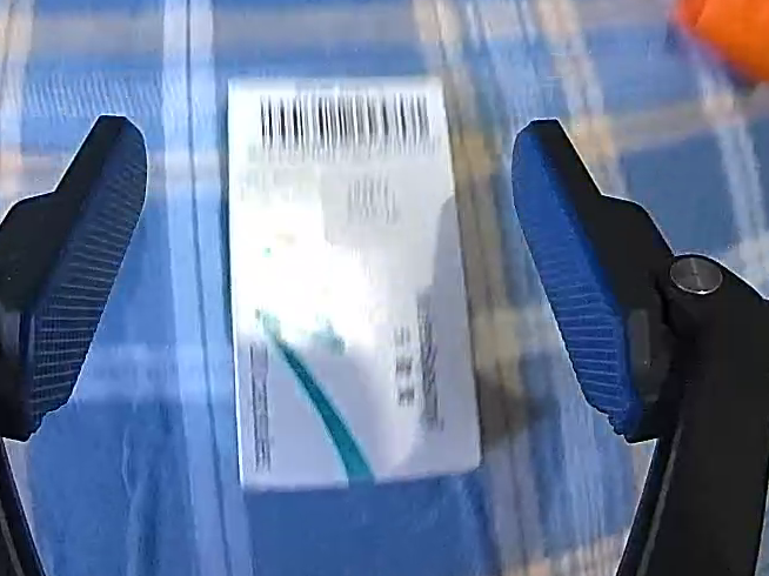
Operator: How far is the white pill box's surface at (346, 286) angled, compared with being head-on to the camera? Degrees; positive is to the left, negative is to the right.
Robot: -7
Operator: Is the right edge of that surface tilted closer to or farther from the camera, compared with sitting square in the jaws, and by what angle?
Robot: farther from the camera by 6 degrees
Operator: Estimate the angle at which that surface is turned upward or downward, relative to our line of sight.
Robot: upward by 6 degrees
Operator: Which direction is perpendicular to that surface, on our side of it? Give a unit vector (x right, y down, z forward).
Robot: [0.18, -0.11, -0.98]
